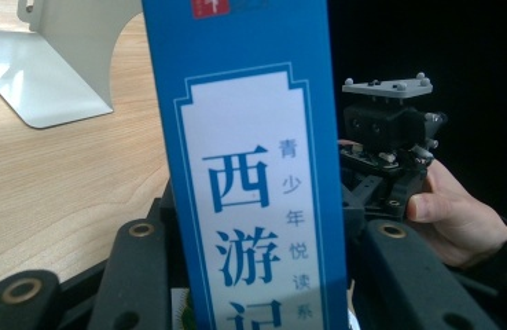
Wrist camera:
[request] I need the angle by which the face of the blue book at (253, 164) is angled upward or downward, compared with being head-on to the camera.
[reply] Down by 14°.
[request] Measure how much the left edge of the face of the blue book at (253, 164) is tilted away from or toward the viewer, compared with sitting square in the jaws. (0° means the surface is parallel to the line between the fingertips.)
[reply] Away by 4°.
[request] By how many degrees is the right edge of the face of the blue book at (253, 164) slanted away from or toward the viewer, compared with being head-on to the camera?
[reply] Away by 3°.
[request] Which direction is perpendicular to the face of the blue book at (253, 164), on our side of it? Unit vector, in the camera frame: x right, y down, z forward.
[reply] [0.04, 0.24, -0.97]
